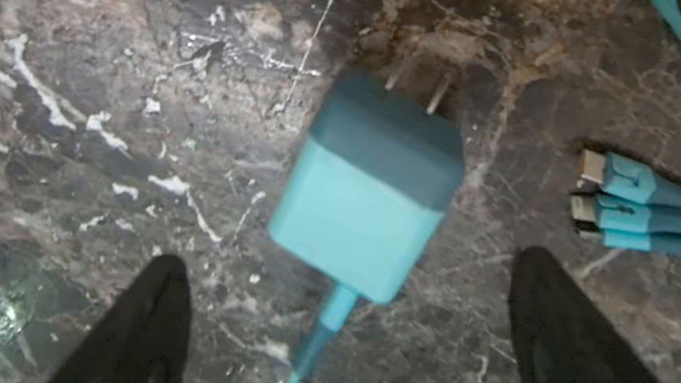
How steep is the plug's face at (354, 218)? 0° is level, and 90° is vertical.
7°
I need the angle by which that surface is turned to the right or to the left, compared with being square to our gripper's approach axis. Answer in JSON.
{"direction": "left", "degrees": 11}
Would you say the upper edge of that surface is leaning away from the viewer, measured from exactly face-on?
no
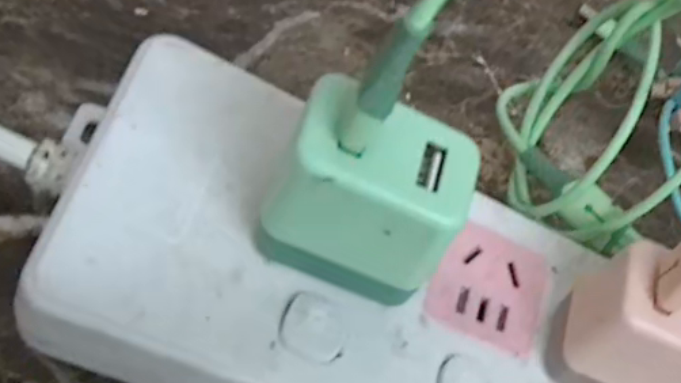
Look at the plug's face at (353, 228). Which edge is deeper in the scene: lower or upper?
the lower edge
